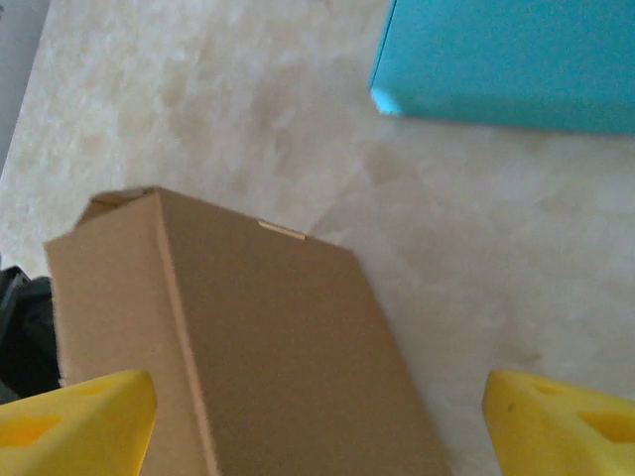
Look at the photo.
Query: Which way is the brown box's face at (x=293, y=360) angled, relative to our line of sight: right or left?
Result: Right
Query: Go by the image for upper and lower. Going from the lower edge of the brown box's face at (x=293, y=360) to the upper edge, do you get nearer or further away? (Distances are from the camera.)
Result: Further away
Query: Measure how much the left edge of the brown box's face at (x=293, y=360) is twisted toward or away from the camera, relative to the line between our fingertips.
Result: Toward the camera by 50°
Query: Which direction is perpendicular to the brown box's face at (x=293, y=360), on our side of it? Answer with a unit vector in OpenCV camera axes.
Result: [0.76, -0.51, -0.40]
